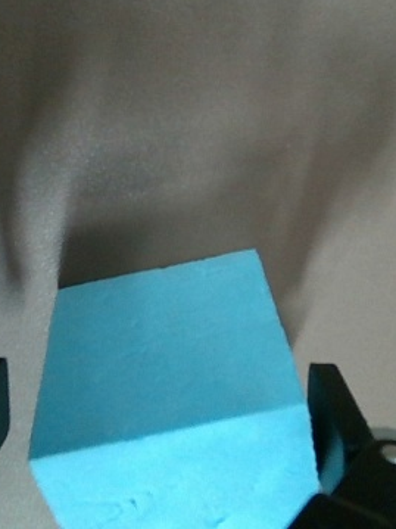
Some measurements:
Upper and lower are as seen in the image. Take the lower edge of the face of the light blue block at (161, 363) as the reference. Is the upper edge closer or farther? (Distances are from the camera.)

farther

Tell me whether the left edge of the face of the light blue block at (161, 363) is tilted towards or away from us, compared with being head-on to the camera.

away from us

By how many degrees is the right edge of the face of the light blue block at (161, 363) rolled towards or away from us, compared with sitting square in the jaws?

towards us by 7°

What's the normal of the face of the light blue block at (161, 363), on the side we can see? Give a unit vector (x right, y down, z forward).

(-0.14, -0.79, -0.60)

